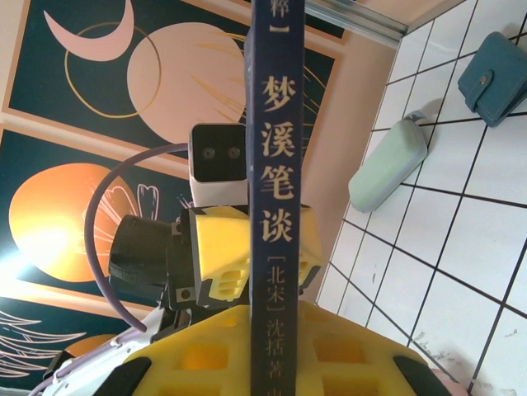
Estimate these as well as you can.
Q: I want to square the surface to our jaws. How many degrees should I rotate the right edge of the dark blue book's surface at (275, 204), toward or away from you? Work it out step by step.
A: Normal (right, down, forward): [0.04, 0.11, -0.99]
Line between the fingertips: [1.00, -0.02, -0.01]
Result: Turn it toward me by 3°.
